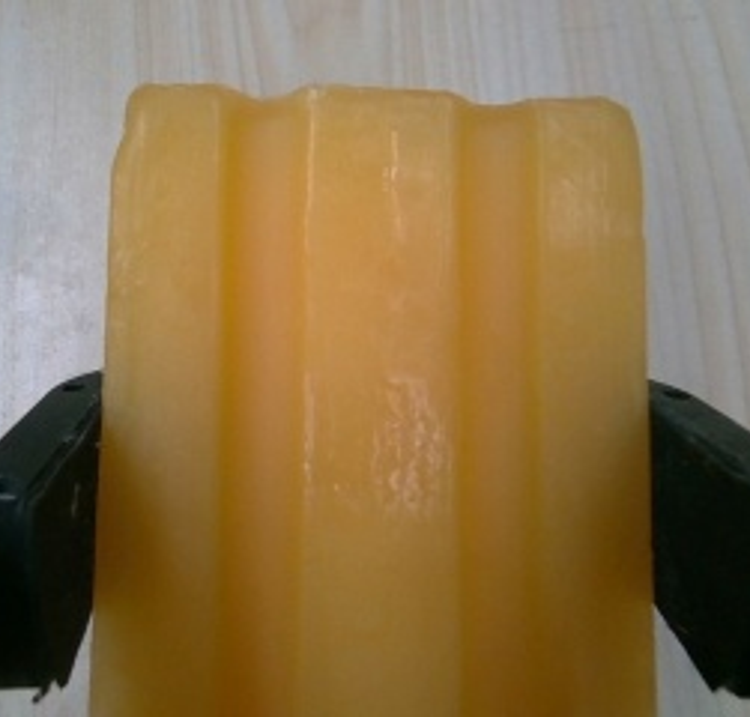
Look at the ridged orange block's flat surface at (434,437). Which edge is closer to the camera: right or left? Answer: left
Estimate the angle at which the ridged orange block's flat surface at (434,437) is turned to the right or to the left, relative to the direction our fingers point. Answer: 3° right
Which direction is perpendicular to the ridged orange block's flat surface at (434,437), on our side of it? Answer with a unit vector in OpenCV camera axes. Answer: x=0.18, y=-0.11, z=-0.98
